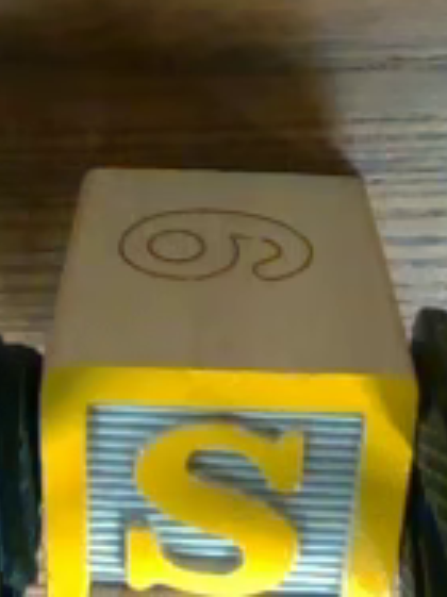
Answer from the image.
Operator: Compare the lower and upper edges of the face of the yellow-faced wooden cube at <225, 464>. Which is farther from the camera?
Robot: Lower
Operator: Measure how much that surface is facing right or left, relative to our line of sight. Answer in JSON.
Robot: {"direction": "left", "degrees": 3}
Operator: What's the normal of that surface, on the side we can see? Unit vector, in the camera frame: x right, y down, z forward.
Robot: (-0.03, 0.56, -0.83)
